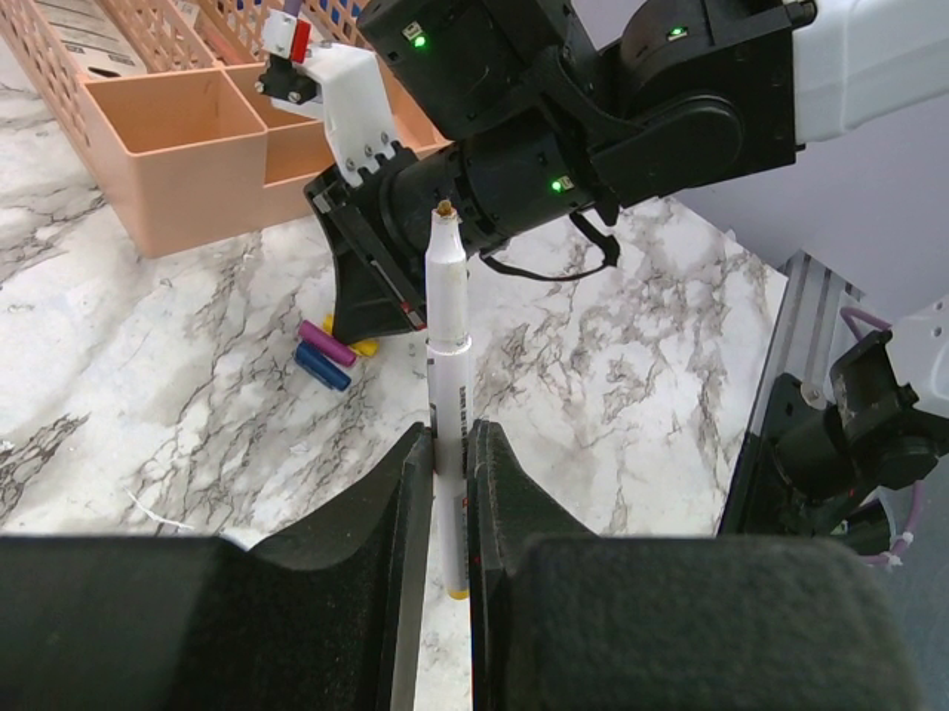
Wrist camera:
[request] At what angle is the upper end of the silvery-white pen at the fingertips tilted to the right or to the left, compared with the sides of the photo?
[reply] 1° to the left
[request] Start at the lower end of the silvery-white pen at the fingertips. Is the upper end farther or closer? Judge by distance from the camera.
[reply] closer
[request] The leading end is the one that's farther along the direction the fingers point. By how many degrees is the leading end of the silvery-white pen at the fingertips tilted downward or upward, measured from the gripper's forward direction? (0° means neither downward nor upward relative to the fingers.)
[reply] 69° upward
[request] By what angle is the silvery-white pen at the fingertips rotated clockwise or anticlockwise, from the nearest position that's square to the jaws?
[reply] 0°
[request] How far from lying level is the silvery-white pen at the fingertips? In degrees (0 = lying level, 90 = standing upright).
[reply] 56°
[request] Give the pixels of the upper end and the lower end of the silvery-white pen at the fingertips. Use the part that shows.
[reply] 445,200 and 453,599
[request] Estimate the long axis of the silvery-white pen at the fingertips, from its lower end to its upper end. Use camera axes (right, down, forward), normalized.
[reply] [0.00, -0.88, -0.47]
